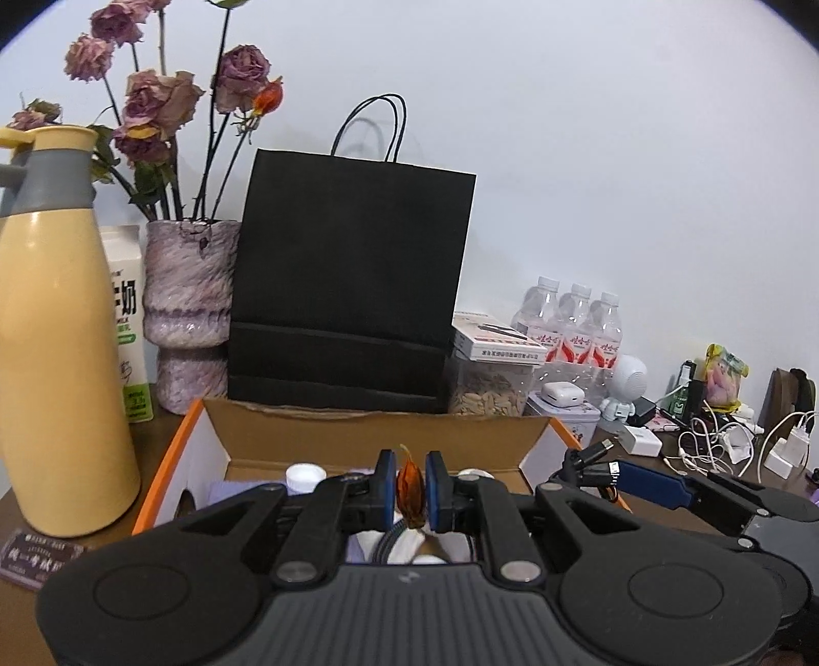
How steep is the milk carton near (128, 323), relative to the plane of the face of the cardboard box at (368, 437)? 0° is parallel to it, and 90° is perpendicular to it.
7°

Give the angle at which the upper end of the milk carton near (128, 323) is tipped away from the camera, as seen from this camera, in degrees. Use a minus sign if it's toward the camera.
-12

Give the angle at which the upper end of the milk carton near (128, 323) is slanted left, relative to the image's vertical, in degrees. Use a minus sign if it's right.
4

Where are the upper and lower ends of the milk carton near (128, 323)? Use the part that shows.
(127, 223) and (141, 421)

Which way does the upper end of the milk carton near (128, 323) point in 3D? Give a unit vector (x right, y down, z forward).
(0.10, -0.97, -0.23)

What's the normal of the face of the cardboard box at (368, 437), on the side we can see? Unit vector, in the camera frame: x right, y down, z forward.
(0.18, 0.36, -0.92)

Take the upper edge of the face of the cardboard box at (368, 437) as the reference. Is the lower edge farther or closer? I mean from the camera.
farther

